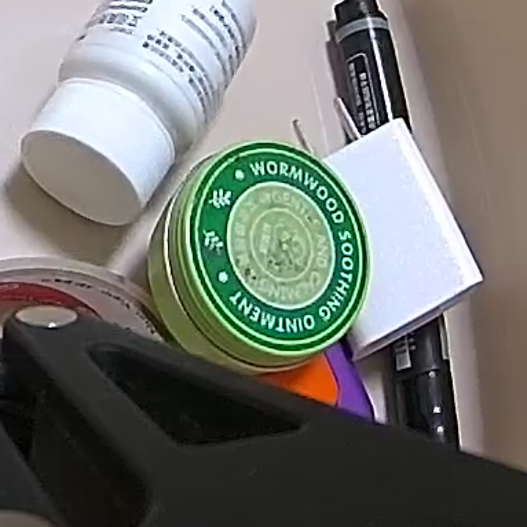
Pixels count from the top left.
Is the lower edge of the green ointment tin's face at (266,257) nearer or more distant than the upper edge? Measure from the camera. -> nearer
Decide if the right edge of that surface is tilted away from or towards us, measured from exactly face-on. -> away
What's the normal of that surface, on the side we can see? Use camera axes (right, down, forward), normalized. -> [0.46, -0.30, -0.83]
